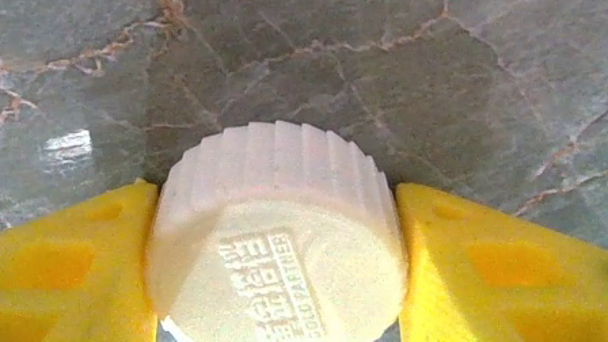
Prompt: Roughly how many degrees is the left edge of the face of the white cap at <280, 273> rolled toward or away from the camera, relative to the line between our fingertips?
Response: 1° away from the camera

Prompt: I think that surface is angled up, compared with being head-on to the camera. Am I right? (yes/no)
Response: no

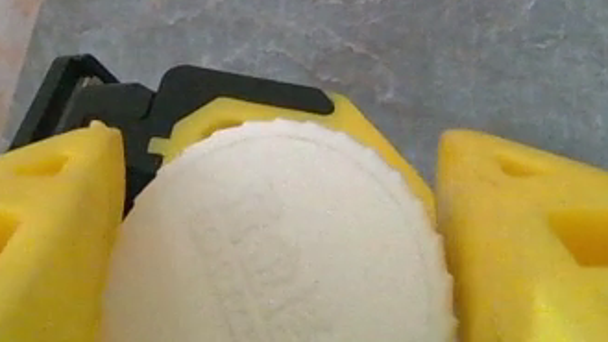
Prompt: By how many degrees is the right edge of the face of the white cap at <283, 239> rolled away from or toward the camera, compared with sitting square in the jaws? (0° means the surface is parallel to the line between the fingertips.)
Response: 2° toward the camera

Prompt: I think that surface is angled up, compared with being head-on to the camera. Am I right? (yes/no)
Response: yes

